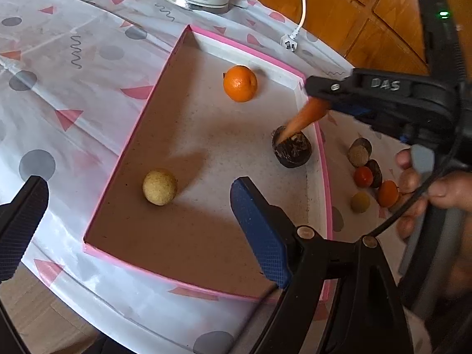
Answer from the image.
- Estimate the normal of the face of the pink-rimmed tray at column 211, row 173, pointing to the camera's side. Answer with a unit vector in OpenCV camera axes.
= x=0.46, y=-0.46, z=-0.75
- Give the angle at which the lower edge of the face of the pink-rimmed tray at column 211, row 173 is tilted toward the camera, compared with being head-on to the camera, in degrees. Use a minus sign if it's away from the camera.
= 31
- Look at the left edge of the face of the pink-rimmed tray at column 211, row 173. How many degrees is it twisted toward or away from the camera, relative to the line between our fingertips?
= 9 degrees toward the camera
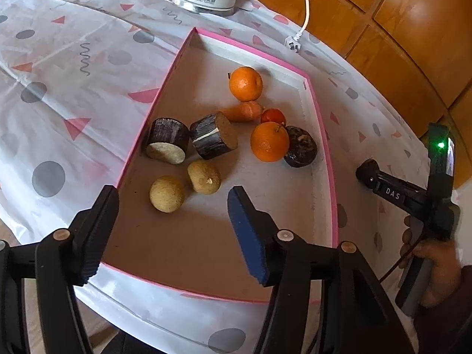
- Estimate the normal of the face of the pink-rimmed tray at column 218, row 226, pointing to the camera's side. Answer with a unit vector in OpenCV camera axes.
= x=0.43, y=-0.42, z=-0.80
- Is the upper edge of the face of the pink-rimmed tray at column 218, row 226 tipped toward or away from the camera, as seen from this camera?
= Away from the camera
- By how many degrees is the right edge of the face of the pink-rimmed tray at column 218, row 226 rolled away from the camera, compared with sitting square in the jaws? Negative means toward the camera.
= 11
